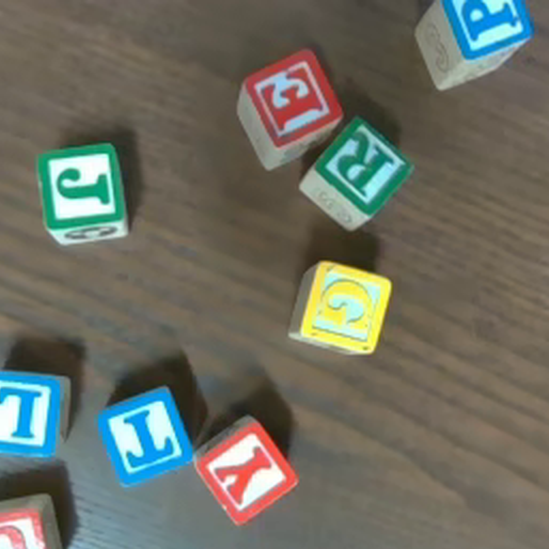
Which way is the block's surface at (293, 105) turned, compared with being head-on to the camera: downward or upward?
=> up
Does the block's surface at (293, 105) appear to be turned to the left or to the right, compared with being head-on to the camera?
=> right
